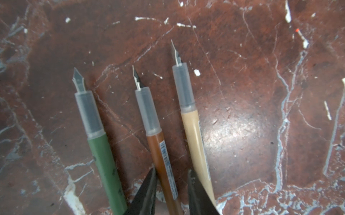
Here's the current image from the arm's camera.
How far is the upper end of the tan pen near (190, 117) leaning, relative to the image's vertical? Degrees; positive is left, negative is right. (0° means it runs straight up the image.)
13
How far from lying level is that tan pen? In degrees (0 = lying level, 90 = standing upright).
1 degree
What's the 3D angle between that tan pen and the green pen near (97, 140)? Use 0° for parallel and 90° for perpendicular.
2 degrees
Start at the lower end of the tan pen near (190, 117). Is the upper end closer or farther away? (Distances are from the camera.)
closer
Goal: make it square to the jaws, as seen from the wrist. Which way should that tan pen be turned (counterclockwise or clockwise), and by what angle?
turn it 15 degrees clockwise
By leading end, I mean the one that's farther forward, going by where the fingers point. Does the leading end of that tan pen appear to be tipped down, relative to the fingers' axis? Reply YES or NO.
NO
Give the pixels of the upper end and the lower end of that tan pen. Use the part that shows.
(172, 39) and (210, 207)
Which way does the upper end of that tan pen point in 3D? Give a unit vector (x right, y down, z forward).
(-0.25, -0.96, -0.14)
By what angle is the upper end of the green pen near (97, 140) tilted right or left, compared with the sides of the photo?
18 degrees left
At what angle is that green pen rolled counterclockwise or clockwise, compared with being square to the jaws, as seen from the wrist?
16 degrees counterclockwise
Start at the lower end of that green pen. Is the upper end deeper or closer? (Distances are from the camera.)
closer
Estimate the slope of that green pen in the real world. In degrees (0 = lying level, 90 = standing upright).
1 degree
